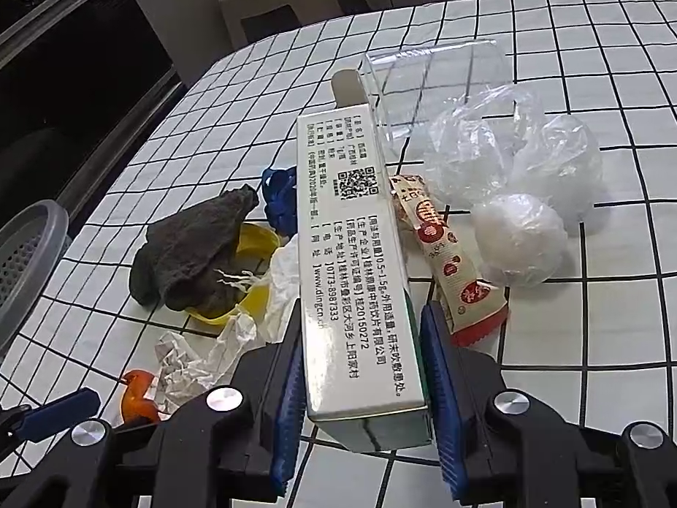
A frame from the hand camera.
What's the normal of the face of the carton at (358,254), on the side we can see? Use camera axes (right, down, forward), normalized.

(-0.25, -0.51, -0.82)

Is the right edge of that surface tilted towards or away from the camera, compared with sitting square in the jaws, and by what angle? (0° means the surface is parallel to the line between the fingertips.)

Towards by 12 deg

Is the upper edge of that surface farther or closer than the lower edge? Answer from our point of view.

Farther

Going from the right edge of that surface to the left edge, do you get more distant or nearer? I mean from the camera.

More distant

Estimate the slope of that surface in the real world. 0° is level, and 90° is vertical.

11 deg

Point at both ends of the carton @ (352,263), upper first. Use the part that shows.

(330,73) and (375,452)

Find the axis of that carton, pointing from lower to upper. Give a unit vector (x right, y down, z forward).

(-0.08, -0.83, 0.55)

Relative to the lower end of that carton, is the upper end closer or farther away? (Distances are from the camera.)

Farther away

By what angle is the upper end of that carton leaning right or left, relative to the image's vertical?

Left by 7 deg

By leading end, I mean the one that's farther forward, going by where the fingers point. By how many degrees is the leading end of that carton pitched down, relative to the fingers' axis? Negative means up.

-37

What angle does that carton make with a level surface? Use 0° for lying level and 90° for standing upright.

9 deg

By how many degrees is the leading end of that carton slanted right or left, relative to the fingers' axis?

Left by 8 deg

